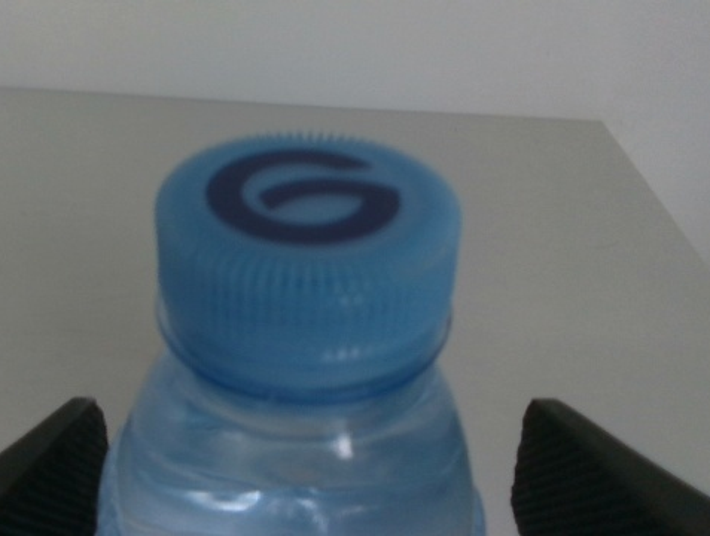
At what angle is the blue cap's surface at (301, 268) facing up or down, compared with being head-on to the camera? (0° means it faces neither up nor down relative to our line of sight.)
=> up by 51°
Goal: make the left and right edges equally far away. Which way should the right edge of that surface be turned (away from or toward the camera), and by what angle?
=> turn it toward the camera by 7°
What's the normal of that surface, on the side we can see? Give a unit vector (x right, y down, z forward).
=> [0.13, -0.78, -0.62]
